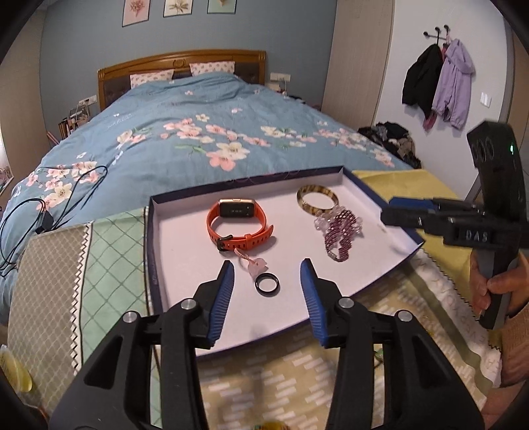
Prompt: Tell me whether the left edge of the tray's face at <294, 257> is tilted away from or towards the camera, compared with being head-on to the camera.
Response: towards

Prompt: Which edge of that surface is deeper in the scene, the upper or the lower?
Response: upper

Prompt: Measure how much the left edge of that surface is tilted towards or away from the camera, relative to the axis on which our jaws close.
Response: towards by 5 deg

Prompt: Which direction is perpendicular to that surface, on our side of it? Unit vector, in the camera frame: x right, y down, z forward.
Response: (0.10, -0.73, -0.68)

